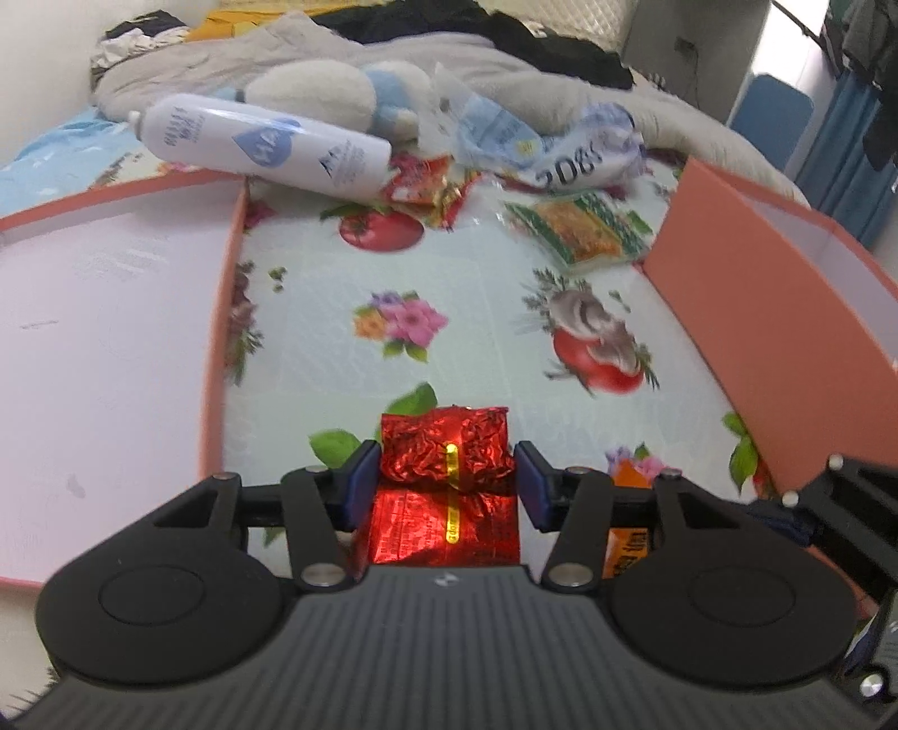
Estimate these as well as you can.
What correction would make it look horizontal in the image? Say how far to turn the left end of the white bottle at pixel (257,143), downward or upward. turn it downward by 13 deg
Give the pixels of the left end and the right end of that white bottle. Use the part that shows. (127,120) and (387,179)
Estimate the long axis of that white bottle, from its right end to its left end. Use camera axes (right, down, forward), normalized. x=-0.89, y=-0.18, z=-0.42
